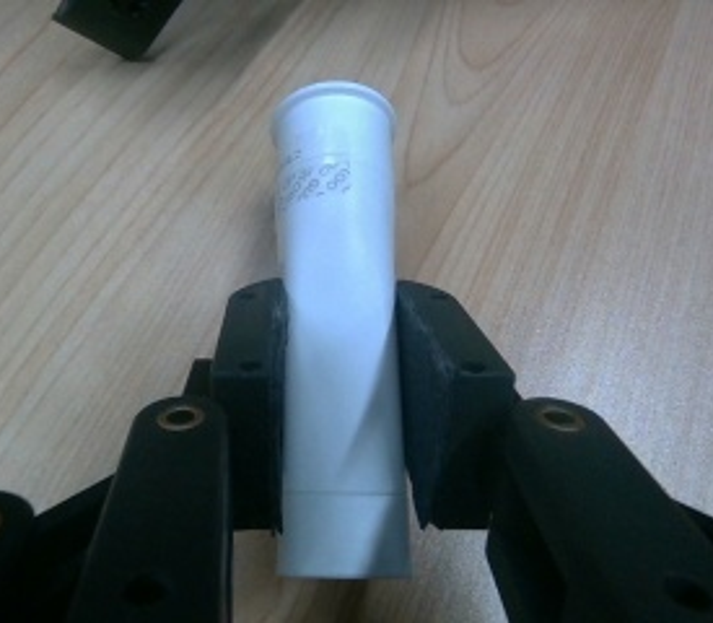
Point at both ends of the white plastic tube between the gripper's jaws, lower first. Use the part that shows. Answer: 340,578 and 334,82
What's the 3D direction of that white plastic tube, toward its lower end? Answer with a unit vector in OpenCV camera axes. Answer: (0.02, 0.96, -0.27)
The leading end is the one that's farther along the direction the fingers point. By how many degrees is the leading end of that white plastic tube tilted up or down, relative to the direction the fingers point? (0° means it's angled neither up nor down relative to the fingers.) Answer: 56° up
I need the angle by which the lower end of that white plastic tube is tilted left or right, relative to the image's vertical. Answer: 1° right
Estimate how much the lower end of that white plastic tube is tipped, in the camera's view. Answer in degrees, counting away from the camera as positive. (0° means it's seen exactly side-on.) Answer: -17
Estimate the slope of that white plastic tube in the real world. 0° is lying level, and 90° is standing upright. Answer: 10°
